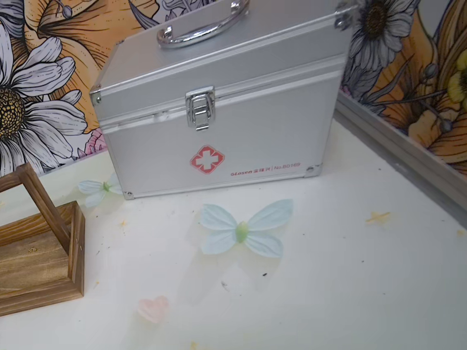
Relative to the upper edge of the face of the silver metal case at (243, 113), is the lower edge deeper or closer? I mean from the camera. Deeper.
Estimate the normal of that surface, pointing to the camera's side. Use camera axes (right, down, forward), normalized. x=0.05, y=0.61, z=-0.79
